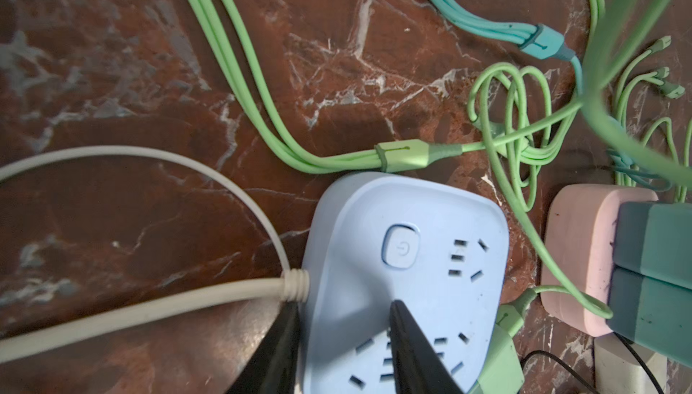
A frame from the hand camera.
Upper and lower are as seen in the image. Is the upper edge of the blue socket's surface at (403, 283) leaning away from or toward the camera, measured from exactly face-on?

toward the camera

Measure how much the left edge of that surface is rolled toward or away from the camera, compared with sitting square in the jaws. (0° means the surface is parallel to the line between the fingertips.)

toward the camera by 21 deg

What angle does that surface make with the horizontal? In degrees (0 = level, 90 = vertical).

1 deg

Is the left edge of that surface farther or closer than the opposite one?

closer

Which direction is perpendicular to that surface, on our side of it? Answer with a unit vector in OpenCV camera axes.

(0.37, 0.17, -0.91)

